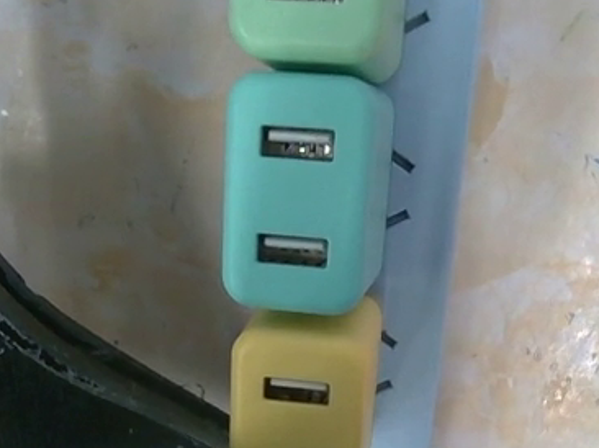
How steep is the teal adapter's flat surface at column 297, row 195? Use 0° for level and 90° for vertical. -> 2°
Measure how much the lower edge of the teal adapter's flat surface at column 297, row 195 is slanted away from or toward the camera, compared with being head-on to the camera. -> 5° away from the camera
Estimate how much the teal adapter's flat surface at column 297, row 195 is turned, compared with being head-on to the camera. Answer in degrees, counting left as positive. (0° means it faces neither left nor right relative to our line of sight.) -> 9
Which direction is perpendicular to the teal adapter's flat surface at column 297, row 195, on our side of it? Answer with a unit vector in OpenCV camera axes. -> [-0.16, 0.12, -0.98]
